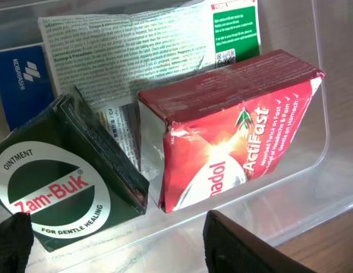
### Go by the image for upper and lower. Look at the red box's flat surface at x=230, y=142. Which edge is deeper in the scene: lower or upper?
lower

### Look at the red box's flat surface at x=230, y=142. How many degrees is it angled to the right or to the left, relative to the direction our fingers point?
right by 19°

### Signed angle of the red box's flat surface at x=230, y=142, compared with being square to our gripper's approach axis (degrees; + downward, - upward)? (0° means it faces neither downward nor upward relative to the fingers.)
4

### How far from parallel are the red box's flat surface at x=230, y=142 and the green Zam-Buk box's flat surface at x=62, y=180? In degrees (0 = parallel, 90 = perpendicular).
21°

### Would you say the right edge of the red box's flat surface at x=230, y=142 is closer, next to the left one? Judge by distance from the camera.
no

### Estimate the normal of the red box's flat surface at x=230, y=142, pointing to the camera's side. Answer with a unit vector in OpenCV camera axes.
x=0.52, y=0.48, z=-0.71

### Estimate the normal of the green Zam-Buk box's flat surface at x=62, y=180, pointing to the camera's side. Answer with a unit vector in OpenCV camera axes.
x=0.19, y=0.43, z=-0.88

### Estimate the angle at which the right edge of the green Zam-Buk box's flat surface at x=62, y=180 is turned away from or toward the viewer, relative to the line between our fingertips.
toward by 2°

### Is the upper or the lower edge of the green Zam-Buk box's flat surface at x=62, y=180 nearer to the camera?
upper

